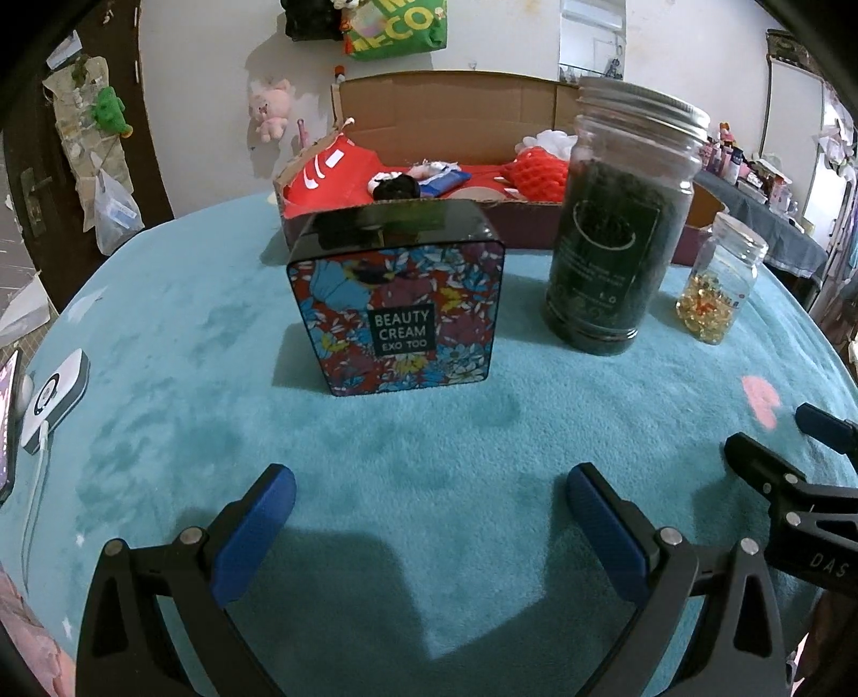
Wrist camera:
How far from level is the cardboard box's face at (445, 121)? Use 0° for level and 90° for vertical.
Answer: 89°.
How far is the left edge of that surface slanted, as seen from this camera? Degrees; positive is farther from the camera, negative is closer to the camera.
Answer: -5
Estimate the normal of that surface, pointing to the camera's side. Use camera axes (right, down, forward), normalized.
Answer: (0.05, 0.70, -0.72)
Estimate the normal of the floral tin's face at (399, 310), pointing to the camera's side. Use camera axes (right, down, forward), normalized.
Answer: (0.11, 0.68, -0.72)
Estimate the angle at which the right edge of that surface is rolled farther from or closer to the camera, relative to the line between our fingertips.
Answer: 6° farther from the camera.
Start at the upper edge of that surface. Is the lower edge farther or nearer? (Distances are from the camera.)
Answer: Farther.
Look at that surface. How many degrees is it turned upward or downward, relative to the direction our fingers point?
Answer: 32° downward.
